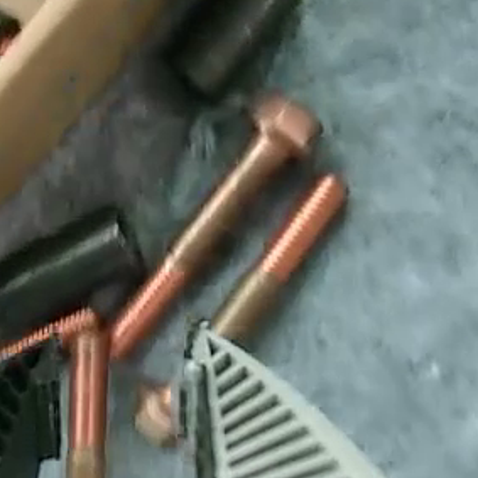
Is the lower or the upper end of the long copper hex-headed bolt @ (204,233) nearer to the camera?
upper
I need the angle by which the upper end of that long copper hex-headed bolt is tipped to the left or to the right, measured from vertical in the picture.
38° right
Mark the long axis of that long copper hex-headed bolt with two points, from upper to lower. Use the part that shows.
(302,106) and (109,355)
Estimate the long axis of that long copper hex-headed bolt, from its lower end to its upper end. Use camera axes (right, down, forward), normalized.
(0.61, -0.78, -0.11)
